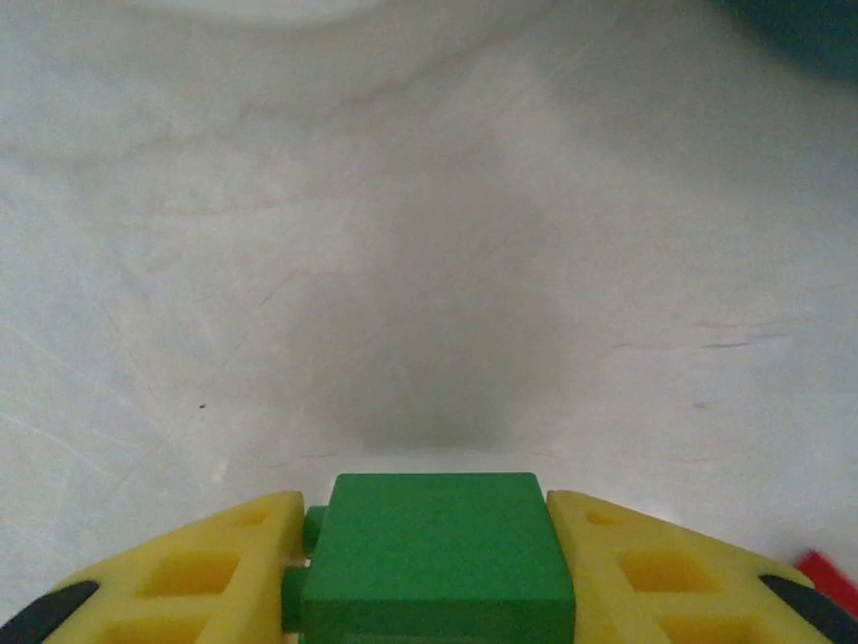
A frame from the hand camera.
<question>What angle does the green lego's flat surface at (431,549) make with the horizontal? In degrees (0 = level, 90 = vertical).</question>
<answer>85°.</answer>
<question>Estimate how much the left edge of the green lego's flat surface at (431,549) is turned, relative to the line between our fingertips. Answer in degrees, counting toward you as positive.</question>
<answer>-1</answer>
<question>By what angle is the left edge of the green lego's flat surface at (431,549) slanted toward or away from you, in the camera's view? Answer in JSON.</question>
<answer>{"direction": "away", "degrees": 1}</answer>
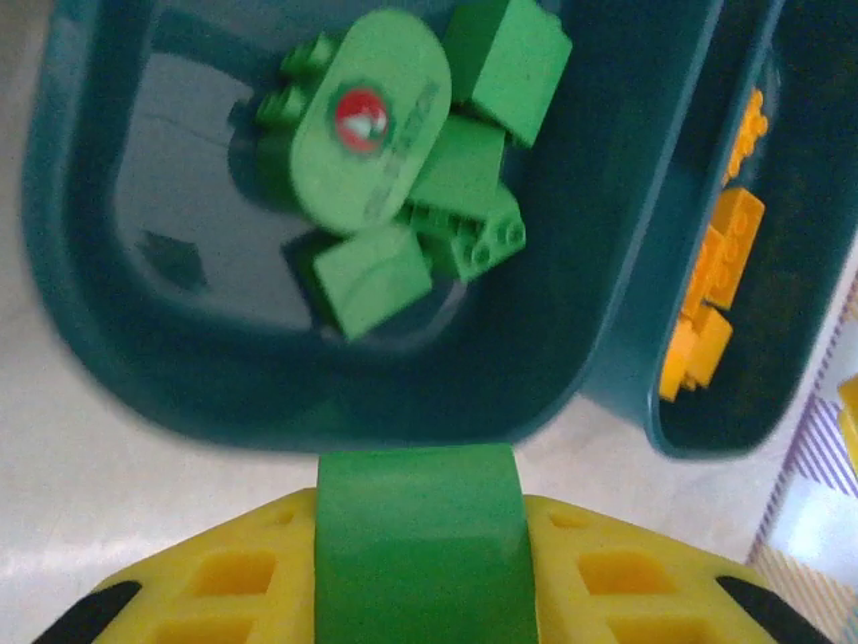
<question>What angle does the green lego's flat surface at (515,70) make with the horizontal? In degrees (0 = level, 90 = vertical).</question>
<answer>2°.</answer>
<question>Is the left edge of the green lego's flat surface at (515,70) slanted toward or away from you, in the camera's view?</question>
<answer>Toward.</answer>
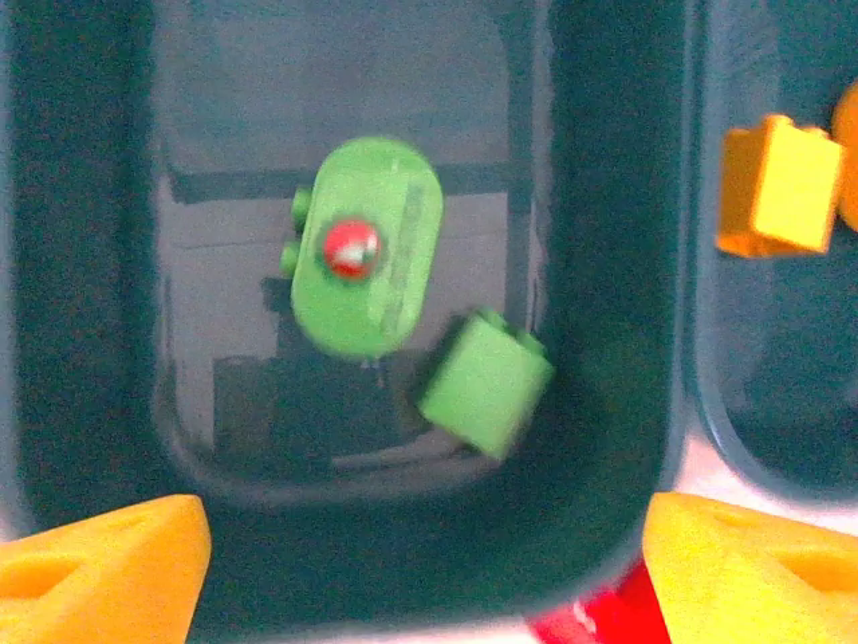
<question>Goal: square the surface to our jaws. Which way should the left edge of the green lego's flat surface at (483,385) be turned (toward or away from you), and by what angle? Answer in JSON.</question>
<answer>{"turn": "away", "degrees": 9}</answer>
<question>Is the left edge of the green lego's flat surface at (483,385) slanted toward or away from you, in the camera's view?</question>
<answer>Toward.</answer>
